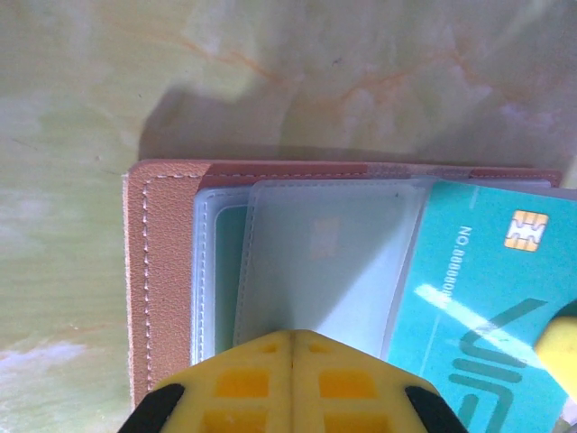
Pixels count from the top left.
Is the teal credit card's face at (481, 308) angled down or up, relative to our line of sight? down
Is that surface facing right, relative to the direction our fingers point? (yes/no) no
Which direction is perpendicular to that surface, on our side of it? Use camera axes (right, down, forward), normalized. (-0.32, 0.22, -0.92)
